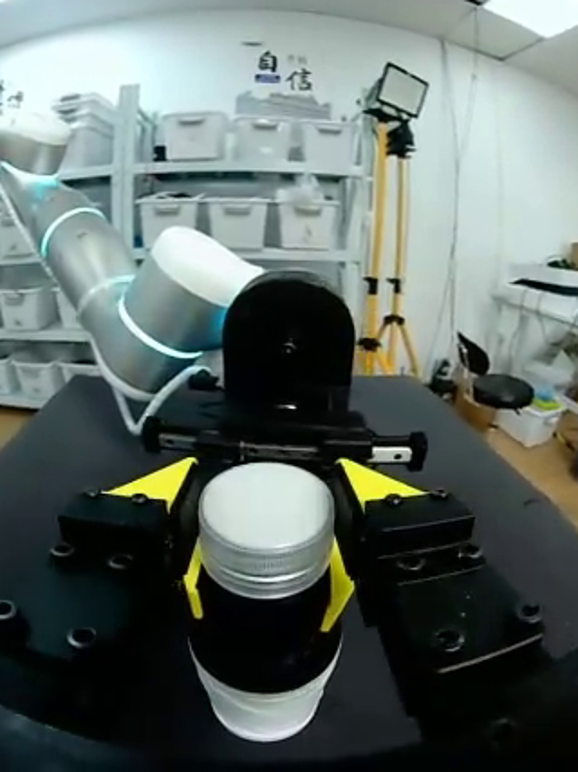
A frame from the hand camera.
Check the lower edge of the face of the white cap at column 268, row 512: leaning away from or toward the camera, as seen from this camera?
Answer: toward
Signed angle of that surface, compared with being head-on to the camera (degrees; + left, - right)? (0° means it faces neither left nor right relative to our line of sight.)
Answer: -1
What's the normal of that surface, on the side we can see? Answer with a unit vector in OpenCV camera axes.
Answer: [0.04, -0.87, -0.48]
